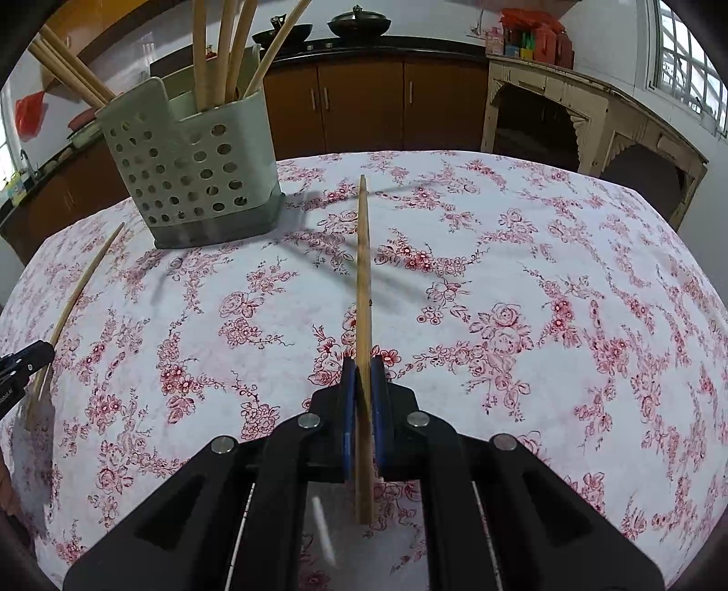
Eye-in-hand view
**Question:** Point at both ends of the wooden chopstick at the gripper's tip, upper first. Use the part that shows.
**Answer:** x=363, y=174 and x=364, y=524

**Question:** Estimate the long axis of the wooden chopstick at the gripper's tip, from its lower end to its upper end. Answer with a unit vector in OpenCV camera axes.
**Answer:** x=0.00, y=-0.77, z=0.64

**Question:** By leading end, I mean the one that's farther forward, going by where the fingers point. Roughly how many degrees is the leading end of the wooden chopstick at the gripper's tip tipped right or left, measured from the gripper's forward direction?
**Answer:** 0°

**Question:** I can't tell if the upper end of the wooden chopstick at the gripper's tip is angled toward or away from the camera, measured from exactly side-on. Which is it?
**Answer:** Away

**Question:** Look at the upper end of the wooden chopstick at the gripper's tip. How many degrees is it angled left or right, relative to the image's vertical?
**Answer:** 0°

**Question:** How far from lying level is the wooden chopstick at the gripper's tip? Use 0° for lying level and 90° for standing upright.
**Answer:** 0°

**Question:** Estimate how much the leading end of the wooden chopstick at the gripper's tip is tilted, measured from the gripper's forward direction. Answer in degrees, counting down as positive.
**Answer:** -35

